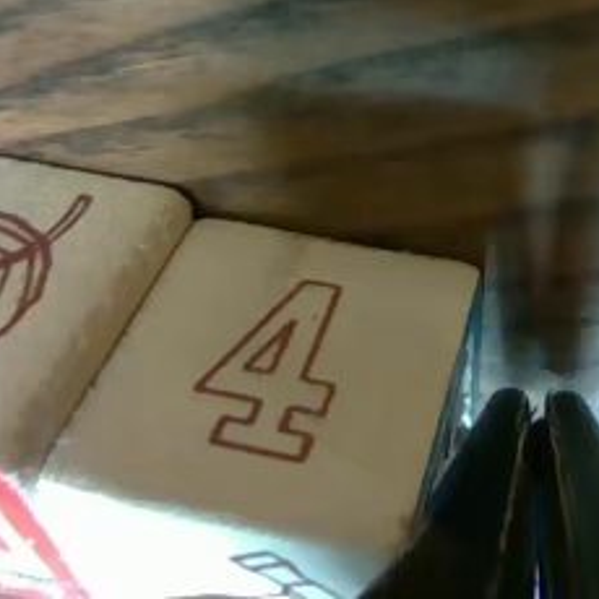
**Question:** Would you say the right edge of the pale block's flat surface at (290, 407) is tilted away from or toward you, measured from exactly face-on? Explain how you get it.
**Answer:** Normal (right, down, forward): x=-0.13, y=-0.58, z=-0.80
Result: toward

